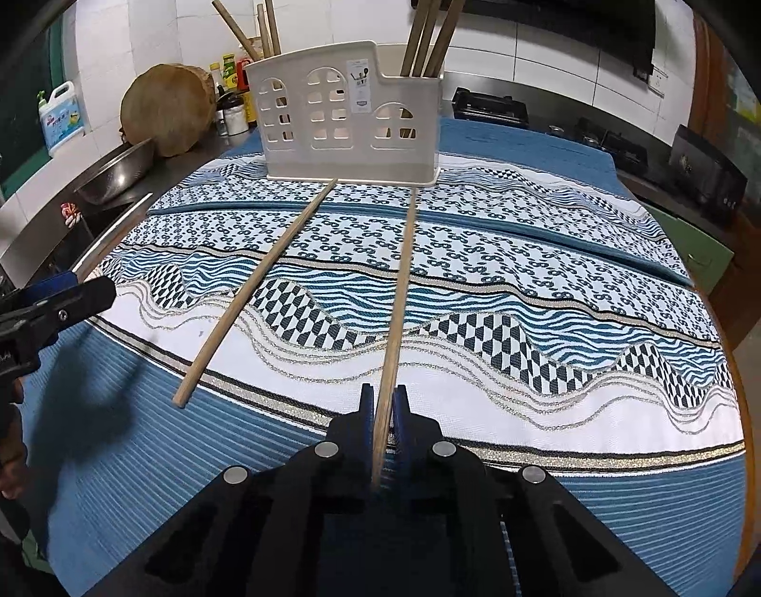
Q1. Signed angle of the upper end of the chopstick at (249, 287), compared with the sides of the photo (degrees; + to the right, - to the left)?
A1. 35

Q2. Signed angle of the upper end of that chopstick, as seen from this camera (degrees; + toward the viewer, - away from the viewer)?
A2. -36

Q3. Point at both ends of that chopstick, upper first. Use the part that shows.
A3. (337, 179) and (177, 406)

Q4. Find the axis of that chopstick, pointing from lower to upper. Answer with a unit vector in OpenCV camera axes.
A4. x=0.28, y=-0.72, z=0.63

